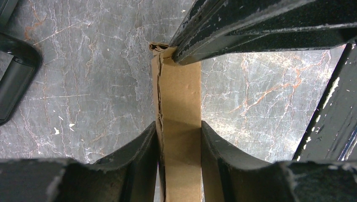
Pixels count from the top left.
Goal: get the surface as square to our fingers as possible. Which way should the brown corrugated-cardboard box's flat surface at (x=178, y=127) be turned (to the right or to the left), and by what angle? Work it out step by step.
Normal (right, down, forward): [0.19, 0.18, -0.97]
Fingers: [0.00, -0.77, 0.64]
Result: Turn it 15 degrees left.
